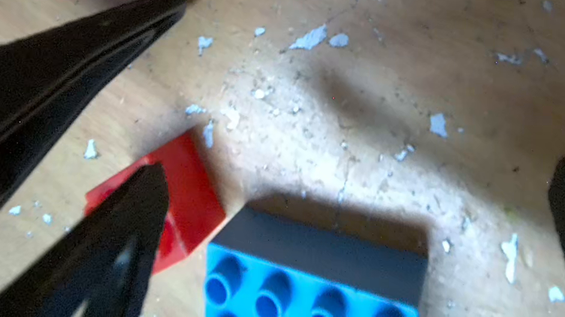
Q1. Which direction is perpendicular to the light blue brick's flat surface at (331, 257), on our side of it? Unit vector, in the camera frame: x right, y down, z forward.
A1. [0.00, -0.89, -0.45]

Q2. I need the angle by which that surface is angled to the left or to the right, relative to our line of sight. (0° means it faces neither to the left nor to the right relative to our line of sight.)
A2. To the right by 2°.

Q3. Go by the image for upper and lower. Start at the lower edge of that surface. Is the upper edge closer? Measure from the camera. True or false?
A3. False.

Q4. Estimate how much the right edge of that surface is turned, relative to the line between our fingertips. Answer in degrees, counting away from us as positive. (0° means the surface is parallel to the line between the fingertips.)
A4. 2

